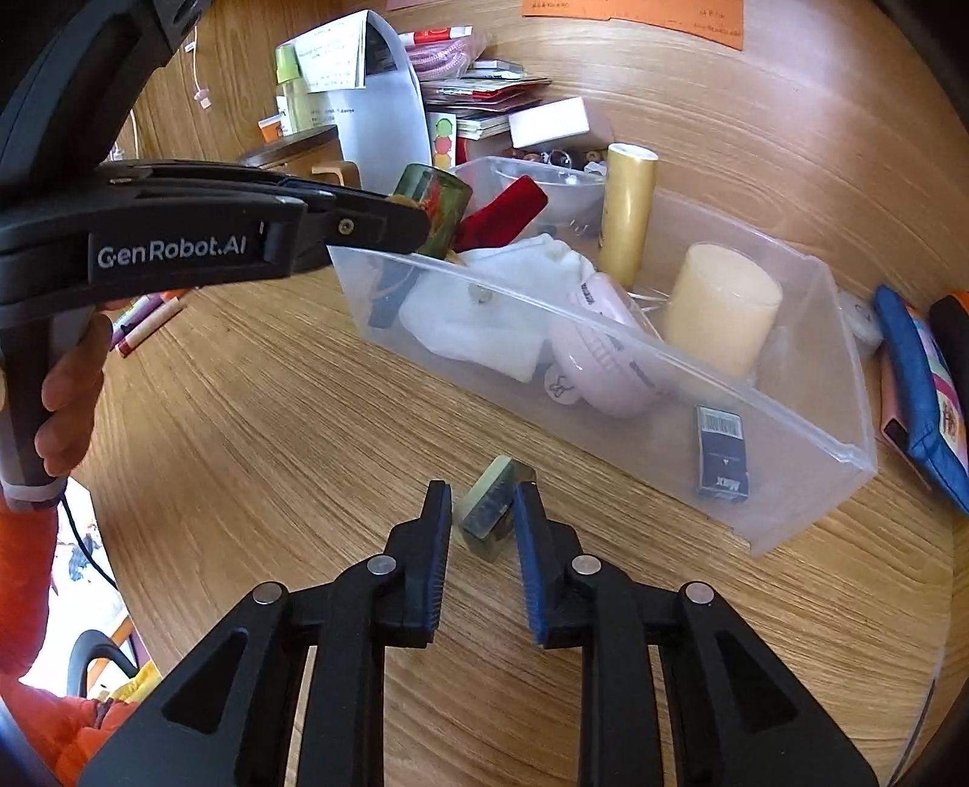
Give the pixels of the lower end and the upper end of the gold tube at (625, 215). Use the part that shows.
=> (614, 286) and (632, 144)
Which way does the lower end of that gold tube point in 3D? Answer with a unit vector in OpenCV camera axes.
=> (0.04, 0.70, 0.72)
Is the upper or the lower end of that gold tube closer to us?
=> Upper
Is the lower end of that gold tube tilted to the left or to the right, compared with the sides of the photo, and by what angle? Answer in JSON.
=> {"direction": "left", "degrees": 7}
